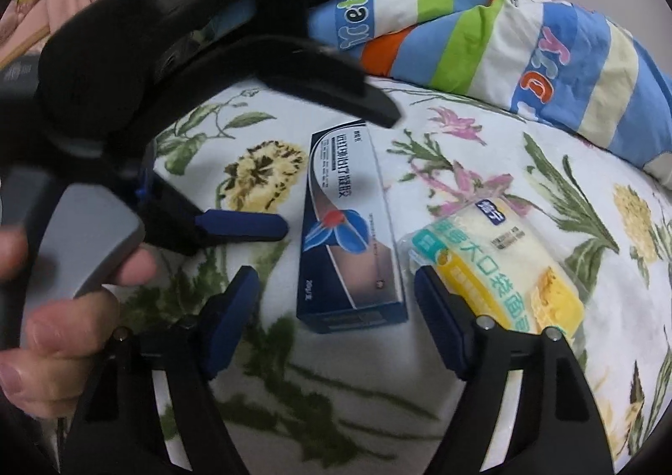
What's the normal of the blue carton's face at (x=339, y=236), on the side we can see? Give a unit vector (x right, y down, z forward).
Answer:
[-0.36, -0.54, -0.76]
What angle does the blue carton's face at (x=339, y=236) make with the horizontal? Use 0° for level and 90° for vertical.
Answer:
15 deg
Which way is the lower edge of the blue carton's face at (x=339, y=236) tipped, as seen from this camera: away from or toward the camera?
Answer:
toward
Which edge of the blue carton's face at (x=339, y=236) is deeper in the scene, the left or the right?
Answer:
left
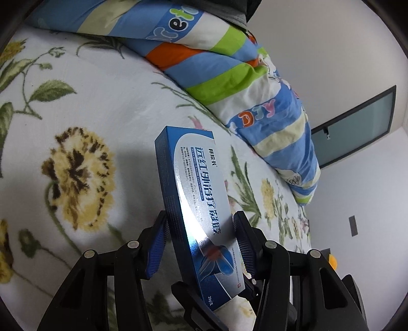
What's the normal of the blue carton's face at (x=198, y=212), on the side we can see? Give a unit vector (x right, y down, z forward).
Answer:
[0.52, -0.29, -0.80]
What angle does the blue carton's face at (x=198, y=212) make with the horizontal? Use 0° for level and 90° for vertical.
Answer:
16 deg
